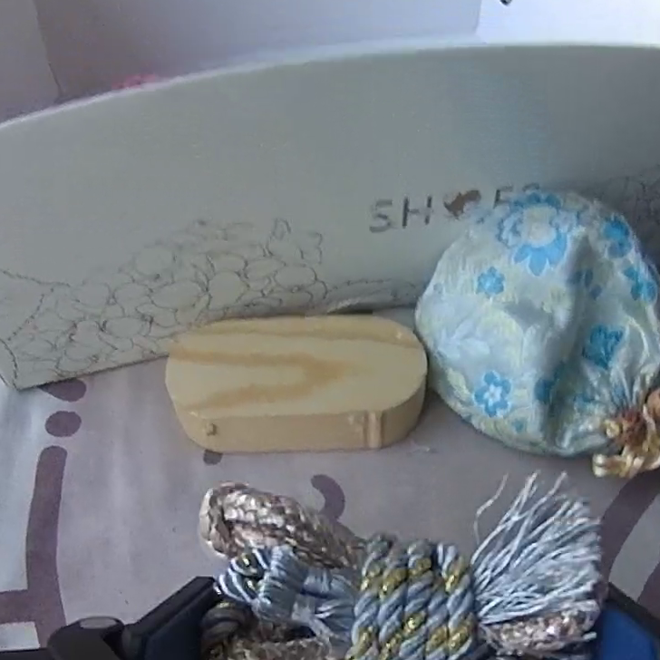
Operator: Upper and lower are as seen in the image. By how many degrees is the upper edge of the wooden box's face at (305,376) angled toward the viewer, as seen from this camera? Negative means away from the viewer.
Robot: -36
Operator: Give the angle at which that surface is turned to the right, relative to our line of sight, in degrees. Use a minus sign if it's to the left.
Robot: -4
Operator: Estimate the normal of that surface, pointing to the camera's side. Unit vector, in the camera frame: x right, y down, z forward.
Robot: [-0.03, -0.64, -0.77]
